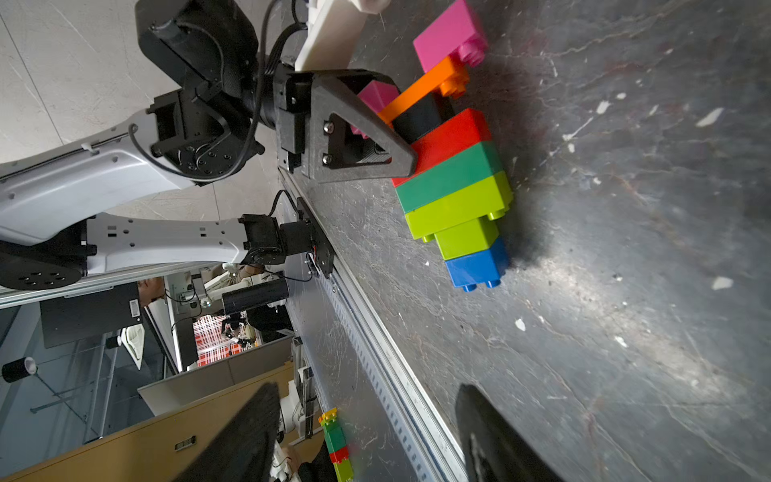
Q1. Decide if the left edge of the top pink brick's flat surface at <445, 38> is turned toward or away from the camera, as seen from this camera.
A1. Away from the camera.

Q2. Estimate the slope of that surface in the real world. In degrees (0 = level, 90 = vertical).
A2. 19°.

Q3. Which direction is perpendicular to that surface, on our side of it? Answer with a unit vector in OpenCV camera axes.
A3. x=-0.62, y=0.19, z=-0.76

